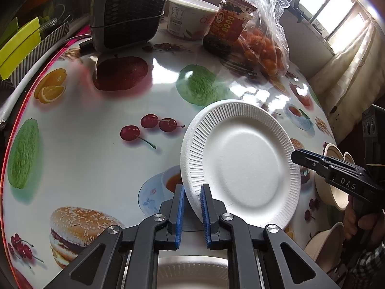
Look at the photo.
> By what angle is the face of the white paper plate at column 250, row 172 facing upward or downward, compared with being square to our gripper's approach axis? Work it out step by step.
Normal (right, down, forward): [0.28, -0.38, -0.88]
Fingers: [-0.02, -0.22, 0.97]
Result: up by 36°
